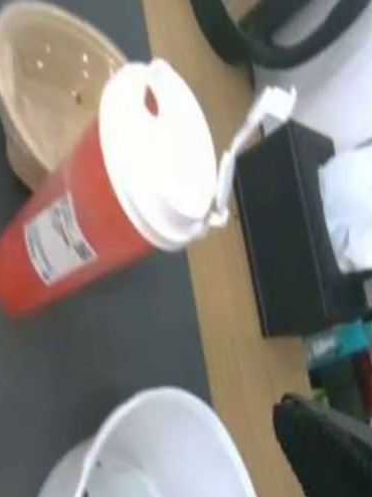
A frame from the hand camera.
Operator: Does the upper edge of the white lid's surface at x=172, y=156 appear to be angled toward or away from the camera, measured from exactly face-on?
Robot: Away
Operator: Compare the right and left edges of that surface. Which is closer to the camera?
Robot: Left
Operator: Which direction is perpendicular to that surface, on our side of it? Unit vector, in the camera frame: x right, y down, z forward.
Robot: x=0.70, y=-0.31, z=-0.64
